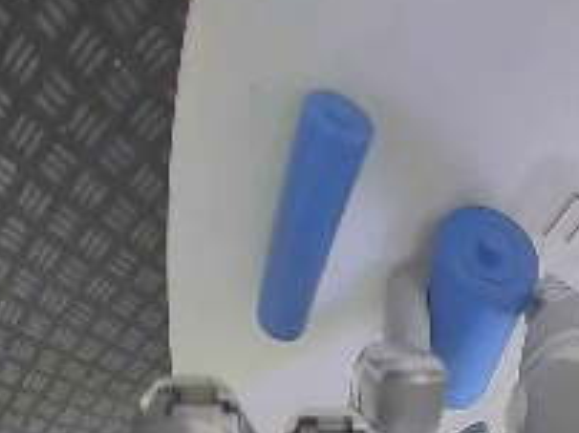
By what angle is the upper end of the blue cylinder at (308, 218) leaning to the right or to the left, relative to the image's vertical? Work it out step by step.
Ends: upper (350, 101); lower (274, 337)
Result: To the right by 18 degrees
